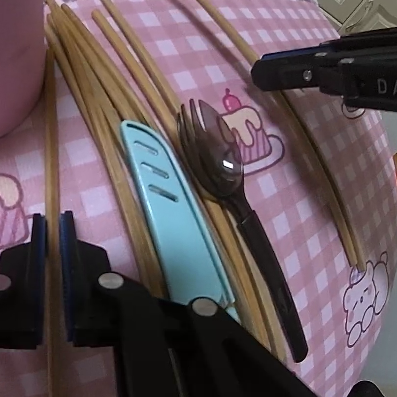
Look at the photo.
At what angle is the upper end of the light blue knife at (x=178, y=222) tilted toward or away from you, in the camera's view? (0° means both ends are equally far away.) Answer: 0 degrees.
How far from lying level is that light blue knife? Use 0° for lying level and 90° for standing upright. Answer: 3 degrees.
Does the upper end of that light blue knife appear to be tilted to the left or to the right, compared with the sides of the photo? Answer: To the left.
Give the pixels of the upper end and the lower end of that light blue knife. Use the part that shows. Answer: (x=132, y=117) and (x=216, y=328)
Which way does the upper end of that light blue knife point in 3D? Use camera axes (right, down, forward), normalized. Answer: x=-0.42, y=-0.91, z=0.04
